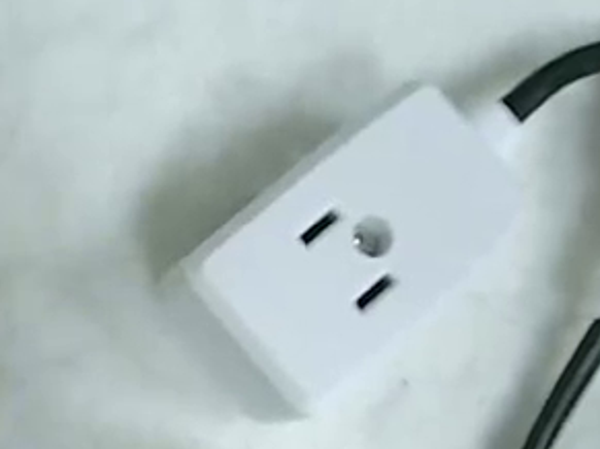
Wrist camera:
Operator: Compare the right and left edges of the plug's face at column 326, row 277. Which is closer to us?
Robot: left
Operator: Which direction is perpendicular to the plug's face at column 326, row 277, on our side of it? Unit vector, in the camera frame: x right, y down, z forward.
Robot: x=0.34, y=-0.17, z=-0.93
